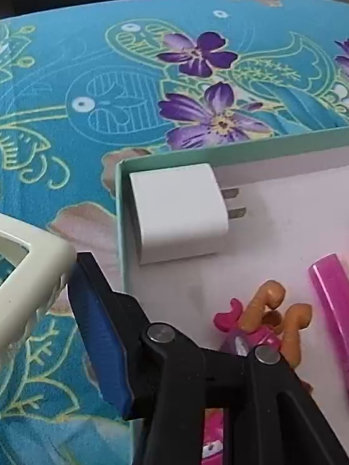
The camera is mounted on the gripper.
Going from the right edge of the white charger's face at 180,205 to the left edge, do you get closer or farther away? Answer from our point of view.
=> closer
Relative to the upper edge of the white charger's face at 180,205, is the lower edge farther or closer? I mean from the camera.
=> closer
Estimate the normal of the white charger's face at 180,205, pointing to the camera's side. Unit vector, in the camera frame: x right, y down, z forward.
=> (0.14, -0.50, -0.85)
